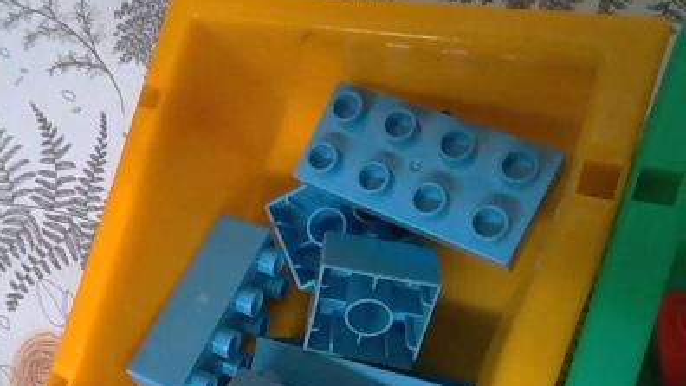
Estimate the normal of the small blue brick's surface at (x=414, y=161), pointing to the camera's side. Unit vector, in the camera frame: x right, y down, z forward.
[-0.29, -0.17, -0.94]
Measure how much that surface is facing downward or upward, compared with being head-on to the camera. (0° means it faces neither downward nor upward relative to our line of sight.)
upward by 13°
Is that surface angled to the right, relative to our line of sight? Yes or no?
no
